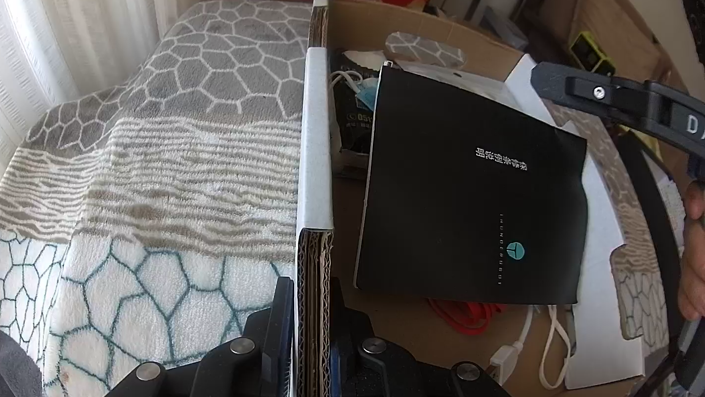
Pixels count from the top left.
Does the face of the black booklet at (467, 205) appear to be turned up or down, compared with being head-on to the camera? up
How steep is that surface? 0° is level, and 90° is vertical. 17°
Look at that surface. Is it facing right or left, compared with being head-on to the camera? right
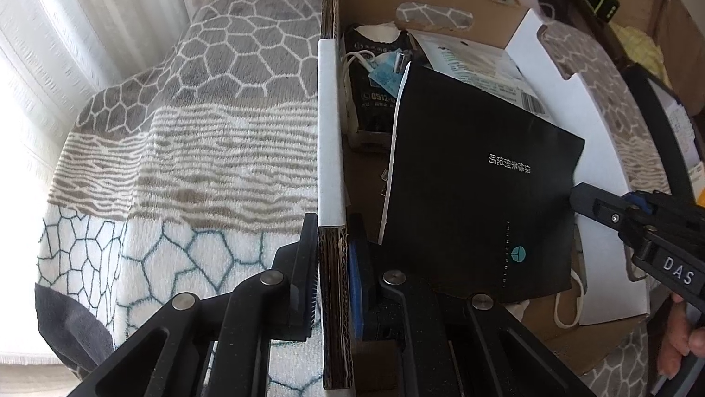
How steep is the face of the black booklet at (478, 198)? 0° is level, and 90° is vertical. 15°
